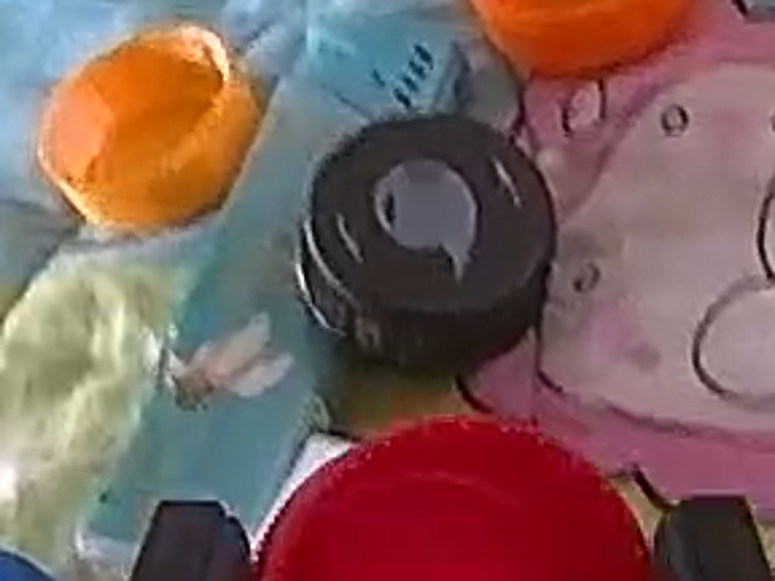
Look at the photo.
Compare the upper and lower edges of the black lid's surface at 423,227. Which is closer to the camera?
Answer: The lower edge.
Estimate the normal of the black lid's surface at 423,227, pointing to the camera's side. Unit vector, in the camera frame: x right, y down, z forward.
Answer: [-0.01, -0.47, -0.88]
